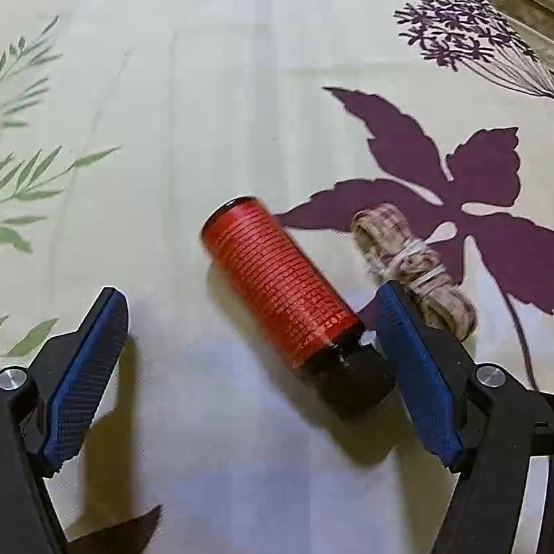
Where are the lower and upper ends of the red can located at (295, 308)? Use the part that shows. (370, 408) and (221, 206)
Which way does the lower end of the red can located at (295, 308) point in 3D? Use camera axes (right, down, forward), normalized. [0.57, 0.79, -0.21]
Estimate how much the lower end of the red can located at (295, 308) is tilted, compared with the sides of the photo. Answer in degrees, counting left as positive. -36
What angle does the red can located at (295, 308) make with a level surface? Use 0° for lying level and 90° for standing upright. 7 degrees
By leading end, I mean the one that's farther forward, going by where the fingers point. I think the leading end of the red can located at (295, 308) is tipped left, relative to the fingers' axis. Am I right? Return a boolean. true
